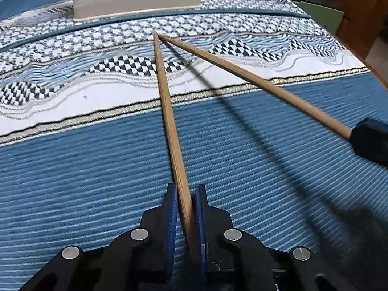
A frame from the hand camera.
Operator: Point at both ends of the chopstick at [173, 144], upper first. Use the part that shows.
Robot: [154, 33] and [195, 255]
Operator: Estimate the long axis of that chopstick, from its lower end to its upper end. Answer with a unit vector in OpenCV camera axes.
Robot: [-0.20, -0.81, 0.55]
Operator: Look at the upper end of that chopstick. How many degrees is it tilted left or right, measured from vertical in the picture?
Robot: left by 11°
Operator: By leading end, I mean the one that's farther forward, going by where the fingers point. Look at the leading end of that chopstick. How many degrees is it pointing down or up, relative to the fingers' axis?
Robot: up by 38°
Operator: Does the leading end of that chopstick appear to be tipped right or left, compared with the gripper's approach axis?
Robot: left
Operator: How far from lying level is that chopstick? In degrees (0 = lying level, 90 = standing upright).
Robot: 1°
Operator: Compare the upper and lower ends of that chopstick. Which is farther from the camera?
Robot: upper
